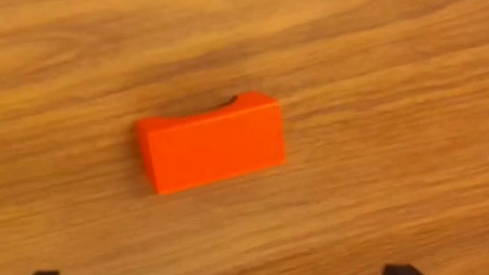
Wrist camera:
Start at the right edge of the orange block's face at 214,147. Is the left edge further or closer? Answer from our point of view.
closer
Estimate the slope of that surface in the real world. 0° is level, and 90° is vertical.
6 deg
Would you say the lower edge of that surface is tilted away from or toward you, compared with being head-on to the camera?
away
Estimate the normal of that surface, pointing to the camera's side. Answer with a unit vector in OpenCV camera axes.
x=0.24, y=0.30, z=-0.92
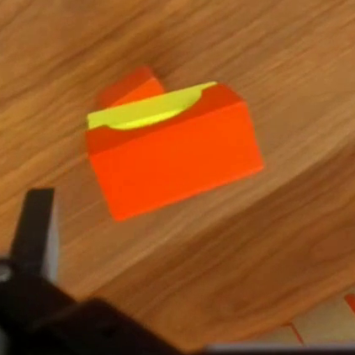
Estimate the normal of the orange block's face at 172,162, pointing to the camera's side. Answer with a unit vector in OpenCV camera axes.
x=0.10, y=0.32, z=-0.94
